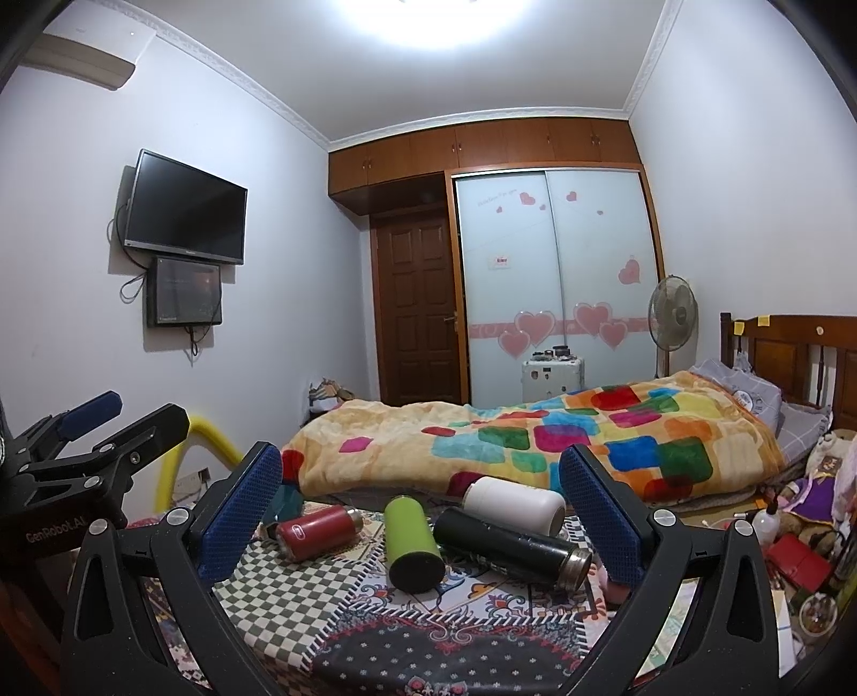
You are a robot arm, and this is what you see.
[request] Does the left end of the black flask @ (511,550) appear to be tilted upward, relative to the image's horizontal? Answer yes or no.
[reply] Yes.
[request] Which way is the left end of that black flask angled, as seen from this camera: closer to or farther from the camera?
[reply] Farther from the camera.
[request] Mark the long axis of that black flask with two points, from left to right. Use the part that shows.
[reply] (435,521) and (588,572)
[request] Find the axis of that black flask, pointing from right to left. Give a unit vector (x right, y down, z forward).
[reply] (-0.72, 0.02, 0.70)
